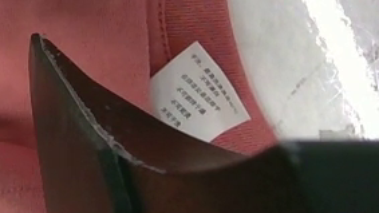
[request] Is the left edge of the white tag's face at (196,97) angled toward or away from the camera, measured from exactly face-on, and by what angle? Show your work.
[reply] Normal (right, down, forward): [0.05, 0.36, -0.93]
Result: 4° toward the camera
